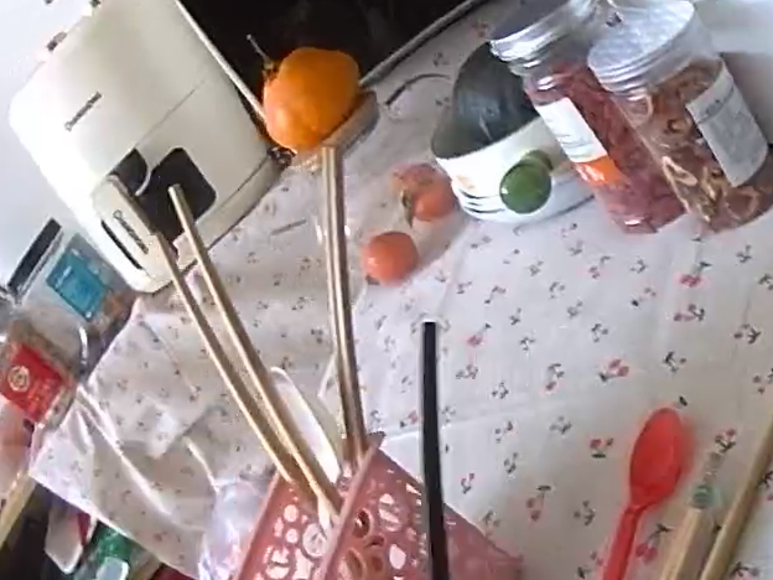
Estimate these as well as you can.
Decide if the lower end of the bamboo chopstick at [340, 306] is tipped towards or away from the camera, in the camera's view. Away.
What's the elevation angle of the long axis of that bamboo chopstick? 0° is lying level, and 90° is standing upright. 51°.
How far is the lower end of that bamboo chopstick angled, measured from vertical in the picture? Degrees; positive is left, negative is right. -5
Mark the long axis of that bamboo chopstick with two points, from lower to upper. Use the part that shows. [361, 468] and [332, 143]
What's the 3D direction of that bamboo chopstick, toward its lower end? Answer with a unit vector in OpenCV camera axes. (0.09, 0.97, 0.24)
